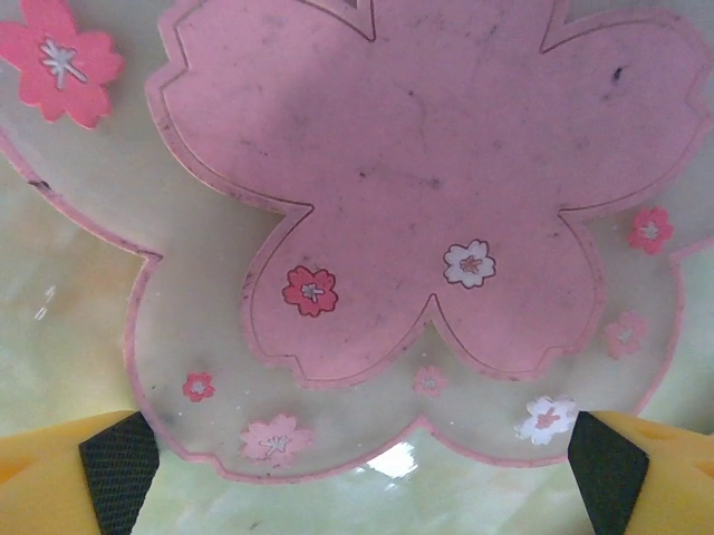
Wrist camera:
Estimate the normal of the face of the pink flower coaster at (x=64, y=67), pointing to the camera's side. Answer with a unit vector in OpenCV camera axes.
(0.13, 0.35, -0.93)
